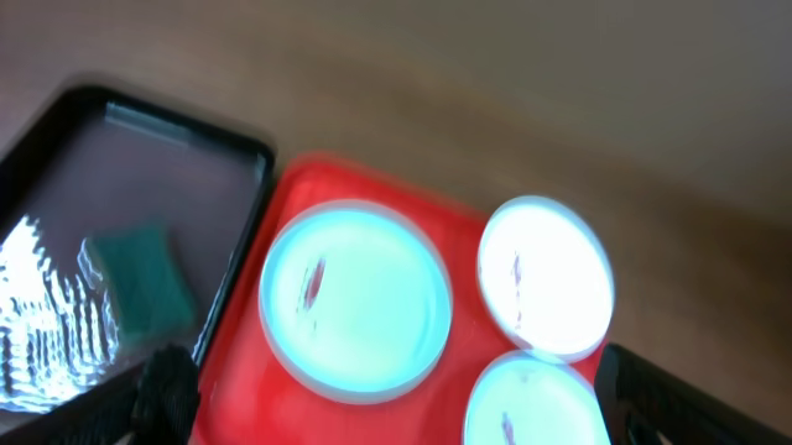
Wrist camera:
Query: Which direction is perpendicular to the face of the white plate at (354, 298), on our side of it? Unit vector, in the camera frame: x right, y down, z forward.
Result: [0.36, -0.46, -0.81]
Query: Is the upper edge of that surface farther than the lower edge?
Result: Yes
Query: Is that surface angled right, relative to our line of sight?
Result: Yes
